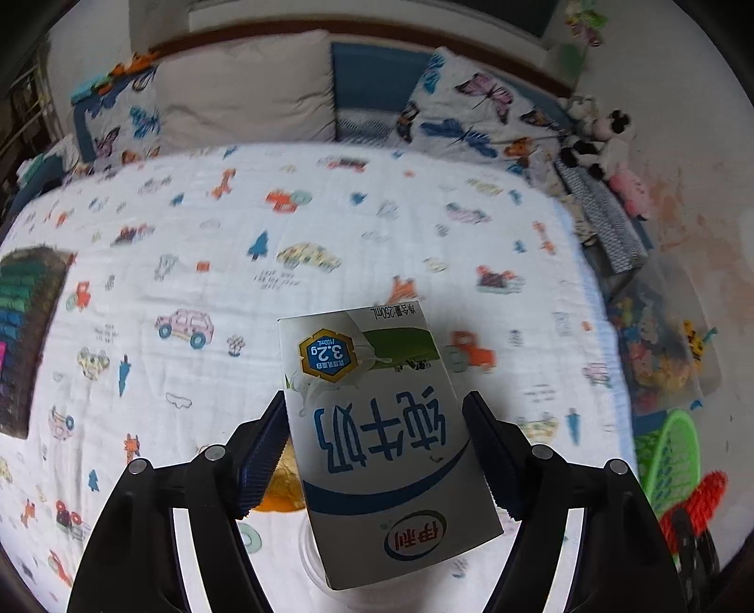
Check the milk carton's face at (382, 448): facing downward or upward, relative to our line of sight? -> Upward
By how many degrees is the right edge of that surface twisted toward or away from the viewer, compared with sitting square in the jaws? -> 6 deg away from the viewer
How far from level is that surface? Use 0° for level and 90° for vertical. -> 9 deg
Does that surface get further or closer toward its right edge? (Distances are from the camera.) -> Further
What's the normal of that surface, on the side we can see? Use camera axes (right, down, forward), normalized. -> (0.12, -0.61, -0.78)
